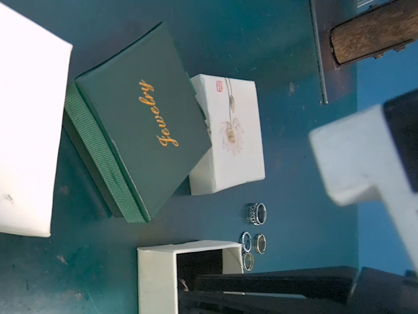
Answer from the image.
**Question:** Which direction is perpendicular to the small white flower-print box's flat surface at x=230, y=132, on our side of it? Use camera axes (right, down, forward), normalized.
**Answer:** x=0.85, y=-0.10, z=-0.52

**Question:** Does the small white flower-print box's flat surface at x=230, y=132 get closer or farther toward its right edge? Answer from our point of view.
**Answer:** Farther.

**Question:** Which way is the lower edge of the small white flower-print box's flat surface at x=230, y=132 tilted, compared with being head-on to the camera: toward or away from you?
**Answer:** Toward.

